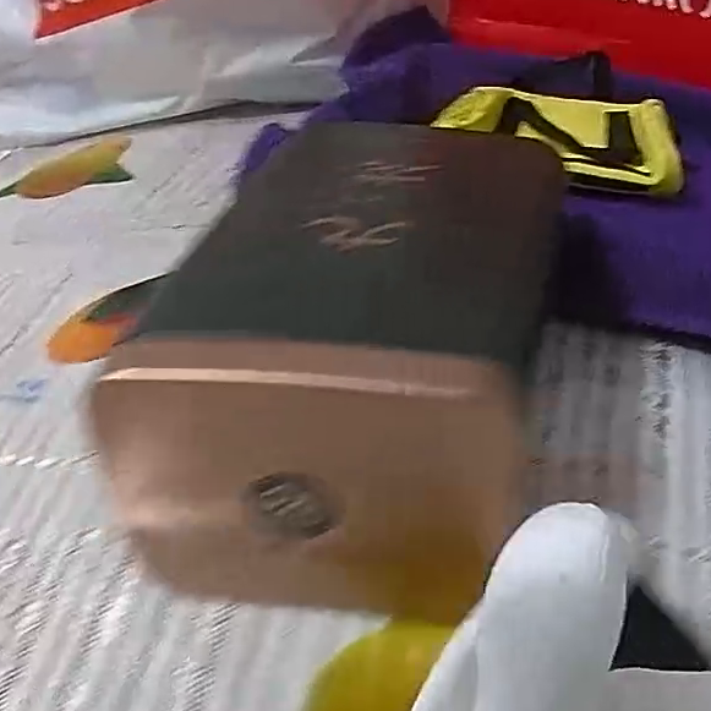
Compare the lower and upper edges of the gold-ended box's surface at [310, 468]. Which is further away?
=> The lower edge
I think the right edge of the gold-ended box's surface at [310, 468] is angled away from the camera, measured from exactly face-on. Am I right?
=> No
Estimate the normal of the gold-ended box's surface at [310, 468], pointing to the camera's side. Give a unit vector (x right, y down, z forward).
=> x=-0.21, y=0.55, z=-0.80
